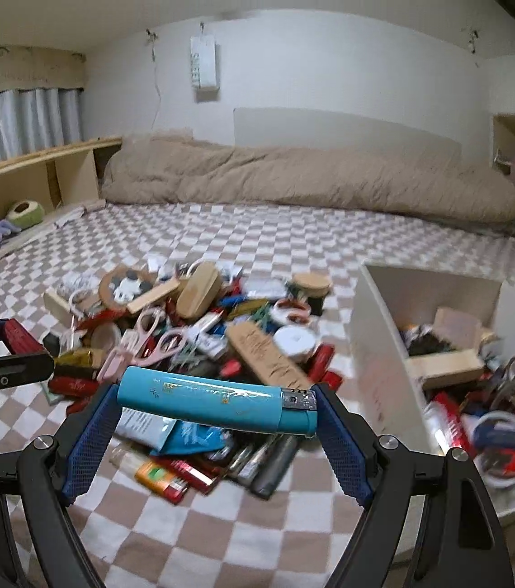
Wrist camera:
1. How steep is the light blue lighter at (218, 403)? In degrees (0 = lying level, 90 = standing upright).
3°
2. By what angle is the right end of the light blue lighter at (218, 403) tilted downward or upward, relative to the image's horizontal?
downward by 10°
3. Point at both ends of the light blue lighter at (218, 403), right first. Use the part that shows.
(318, 416) and (119, 382)
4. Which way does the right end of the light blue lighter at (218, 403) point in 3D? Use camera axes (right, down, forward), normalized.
(0.99, 0.11, -0.05)
